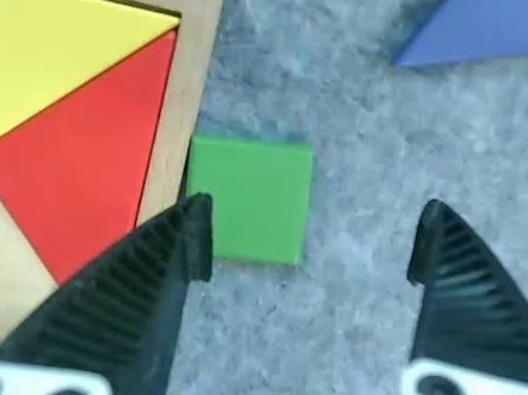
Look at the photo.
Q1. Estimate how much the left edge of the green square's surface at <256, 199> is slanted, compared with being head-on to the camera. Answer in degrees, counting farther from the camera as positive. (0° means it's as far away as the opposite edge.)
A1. 1

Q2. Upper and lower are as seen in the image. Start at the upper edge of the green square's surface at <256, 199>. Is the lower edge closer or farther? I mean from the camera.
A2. Farther.

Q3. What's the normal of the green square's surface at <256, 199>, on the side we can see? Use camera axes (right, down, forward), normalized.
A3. x=0.01, y=0.24, z=-0.97

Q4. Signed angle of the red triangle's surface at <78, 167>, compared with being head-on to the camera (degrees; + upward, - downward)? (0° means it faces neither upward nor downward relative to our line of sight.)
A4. -12

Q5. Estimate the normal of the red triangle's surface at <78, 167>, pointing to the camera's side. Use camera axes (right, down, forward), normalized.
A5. x=0.04, y=0.26, z=-0.97

